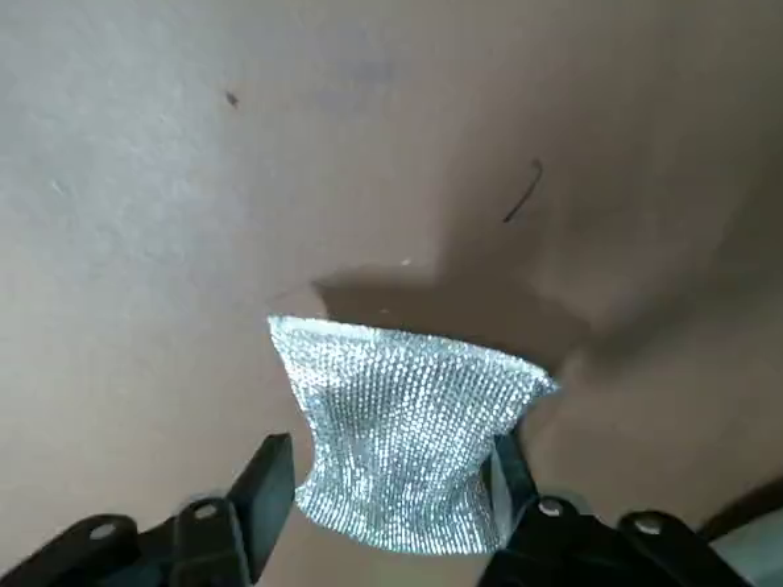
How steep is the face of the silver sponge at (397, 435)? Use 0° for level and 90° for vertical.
7°
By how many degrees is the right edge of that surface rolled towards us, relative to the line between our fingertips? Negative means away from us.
5
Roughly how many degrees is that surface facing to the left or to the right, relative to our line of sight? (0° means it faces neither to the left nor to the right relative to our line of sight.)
left by 10°
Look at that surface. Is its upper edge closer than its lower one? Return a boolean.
true
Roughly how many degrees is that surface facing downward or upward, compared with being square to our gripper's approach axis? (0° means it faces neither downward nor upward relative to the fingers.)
down by 18°
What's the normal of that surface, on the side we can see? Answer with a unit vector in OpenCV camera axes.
x=-0.15, y=0.46, z=-0.88
